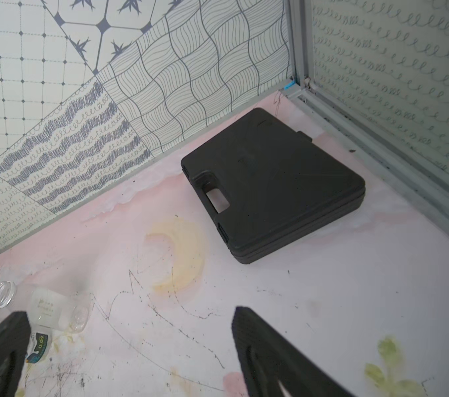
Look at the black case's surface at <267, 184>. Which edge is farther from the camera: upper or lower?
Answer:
The upper edge.
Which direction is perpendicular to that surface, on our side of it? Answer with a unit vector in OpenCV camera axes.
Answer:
(-0.26, -0.51, -0.82)
